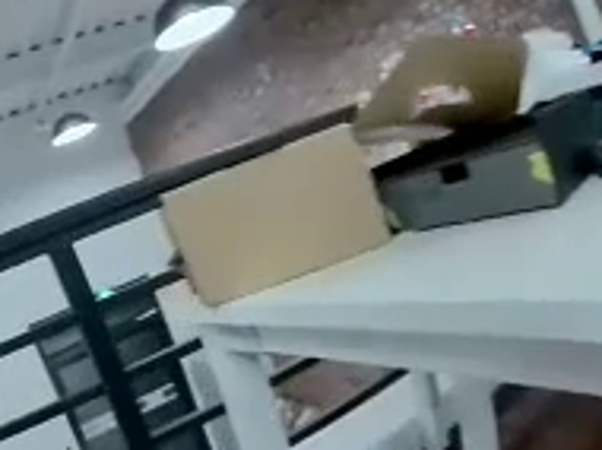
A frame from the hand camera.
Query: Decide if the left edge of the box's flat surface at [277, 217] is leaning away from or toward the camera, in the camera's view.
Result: toward
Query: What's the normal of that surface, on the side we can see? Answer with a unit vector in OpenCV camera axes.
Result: (0.25, 0.01, -0.97)
